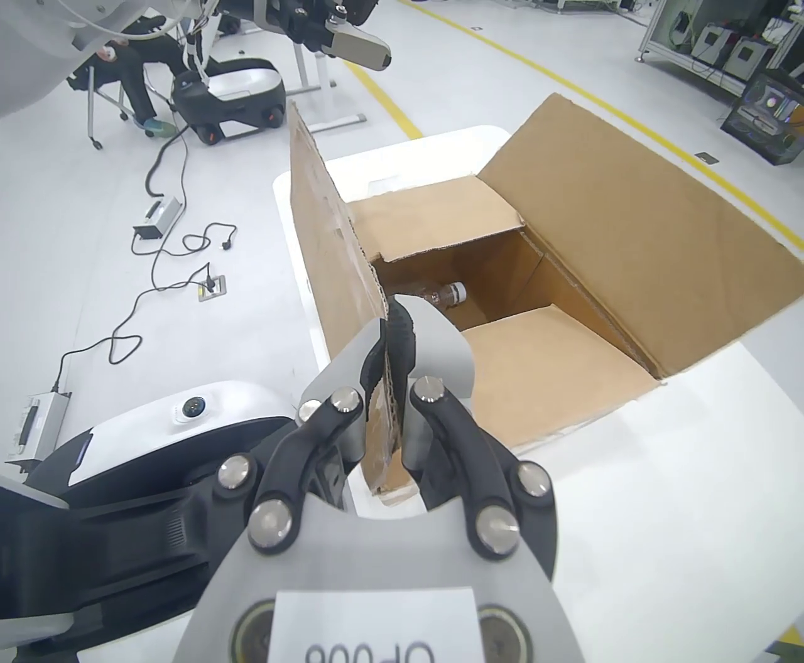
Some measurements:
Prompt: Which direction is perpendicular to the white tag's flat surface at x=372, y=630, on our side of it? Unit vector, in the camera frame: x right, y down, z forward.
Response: x=0.04, y=-0.82, z=-0.57

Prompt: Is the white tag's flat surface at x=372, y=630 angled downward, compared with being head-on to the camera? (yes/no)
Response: no

